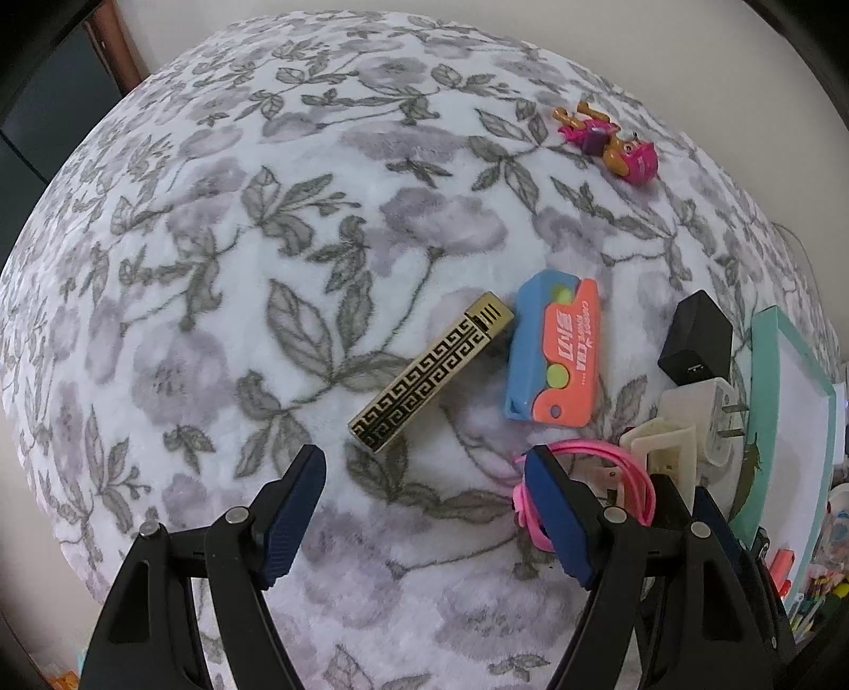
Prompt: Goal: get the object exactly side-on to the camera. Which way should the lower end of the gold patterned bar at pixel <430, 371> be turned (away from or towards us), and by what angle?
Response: turn it 12 deg away from us

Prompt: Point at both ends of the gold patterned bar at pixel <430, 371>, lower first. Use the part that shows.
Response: <360, 442> and <500, 299>

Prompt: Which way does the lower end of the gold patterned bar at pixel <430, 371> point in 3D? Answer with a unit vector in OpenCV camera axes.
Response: (-0.69, 0.69, -0.24)

